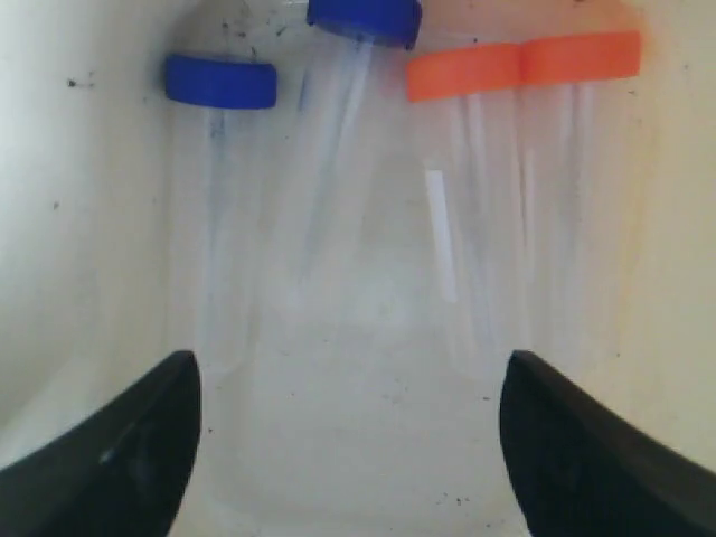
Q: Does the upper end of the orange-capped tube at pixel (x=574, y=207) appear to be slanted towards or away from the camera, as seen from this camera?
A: Towards the camera
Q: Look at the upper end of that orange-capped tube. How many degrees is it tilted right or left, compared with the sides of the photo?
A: 0°
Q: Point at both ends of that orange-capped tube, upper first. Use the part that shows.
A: (x=574, y=35) and (x=574, y=373)
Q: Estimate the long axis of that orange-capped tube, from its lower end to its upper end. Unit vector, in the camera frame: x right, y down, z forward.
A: [-0.09, -0.96, -0.27]
